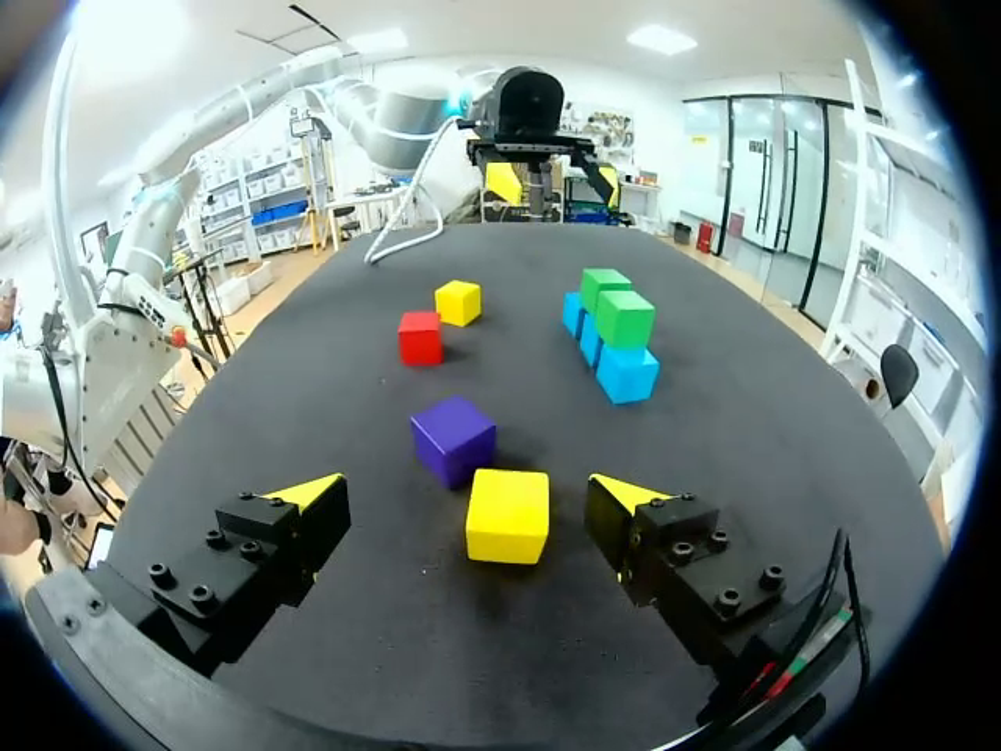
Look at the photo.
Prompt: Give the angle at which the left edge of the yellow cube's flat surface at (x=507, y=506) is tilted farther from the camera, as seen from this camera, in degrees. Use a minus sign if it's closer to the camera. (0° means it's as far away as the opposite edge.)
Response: -4

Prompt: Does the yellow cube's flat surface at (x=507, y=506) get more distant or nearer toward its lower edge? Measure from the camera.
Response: Nearer.

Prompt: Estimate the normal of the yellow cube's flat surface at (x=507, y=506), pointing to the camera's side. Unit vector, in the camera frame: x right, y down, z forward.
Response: x=0.03, y=-0.80, z=-0.60

